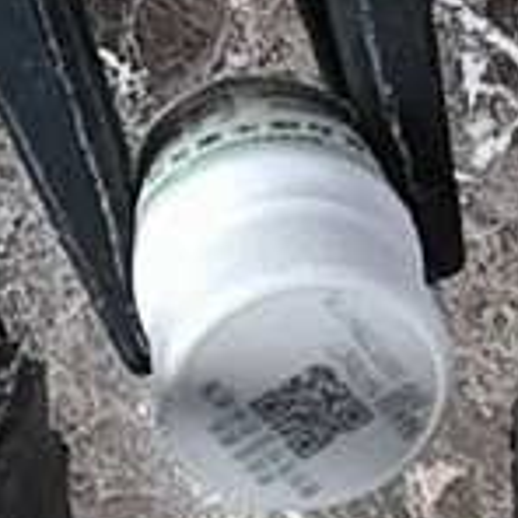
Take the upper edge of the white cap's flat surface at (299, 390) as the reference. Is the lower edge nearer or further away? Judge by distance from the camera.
further away
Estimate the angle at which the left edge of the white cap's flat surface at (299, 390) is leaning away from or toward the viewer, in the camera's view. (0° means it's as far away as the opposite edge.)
7° toward the viewer
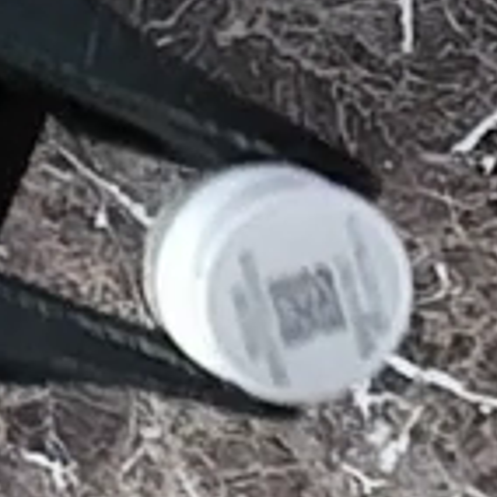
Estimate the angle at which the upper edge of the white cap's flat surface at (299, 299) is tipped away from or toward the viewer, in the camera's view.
9° toward the viewer
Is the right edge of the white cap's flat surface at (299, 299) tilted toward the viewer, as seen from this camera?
no
